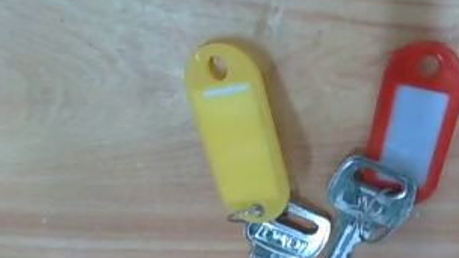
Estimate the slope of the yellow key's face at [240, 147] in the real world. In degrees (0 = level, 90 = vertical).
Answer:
16°
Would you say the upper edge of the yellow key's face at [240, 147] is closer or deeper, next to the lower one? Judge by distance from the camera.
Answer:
closer
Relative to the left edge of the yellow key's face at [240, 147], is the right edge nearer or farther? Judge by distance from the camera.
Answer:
nearer
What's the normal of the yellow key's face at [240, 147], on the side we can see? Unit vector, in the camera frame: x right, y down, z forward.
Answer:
x=-0.43, y=0.26, z=-0.86
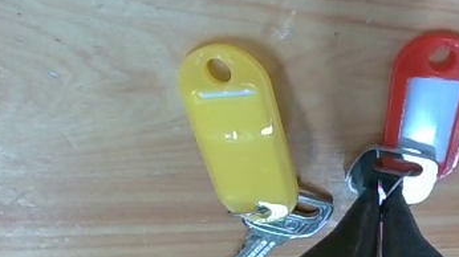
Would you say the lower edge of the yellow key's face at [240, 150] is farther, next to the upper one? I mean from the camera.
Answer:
yep
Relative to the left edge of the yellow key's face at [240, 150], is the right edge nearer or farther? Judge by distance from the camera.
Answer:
nearer
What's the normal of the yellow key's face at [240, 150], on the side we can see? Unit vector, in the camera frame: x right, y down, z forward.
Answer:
x=-0.31, y=0.50, z=-0.81
